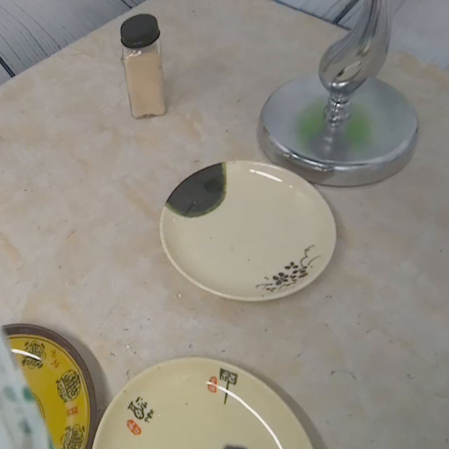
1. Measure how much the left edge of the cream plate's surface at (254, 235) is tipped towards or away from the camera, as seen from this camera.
Towards the camera by 4°
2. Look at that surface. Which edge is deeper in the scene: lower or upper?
The upper edge
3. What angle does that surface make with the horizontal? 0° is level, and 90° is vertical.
3°
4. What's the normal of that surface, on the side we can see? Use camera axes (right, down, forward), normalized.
[0.02, -0.56, -0.83]
